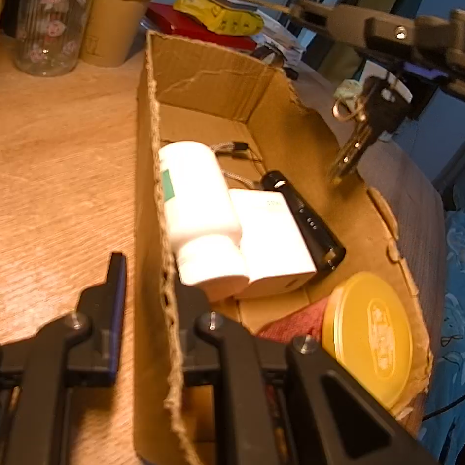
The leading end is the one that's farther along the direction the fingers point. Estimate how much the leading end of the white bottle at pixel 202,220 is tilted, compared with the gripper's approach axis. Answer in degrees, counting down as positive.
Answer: -38
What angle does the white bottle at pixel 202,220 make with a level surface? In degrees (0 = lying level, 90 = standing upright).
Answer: 5 degrees
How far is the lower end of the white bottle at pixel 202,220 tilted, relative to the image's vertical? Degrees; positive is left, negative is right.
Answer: -12
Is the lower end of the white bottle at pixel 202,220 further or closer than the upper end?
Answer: closer
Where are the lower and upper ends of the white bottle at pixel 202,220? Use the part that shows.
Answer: 217,300 and 184,140
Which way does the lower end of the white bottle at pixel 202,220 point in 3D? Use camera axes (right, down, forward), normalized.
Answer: [0.23, 0.88, -0.42]
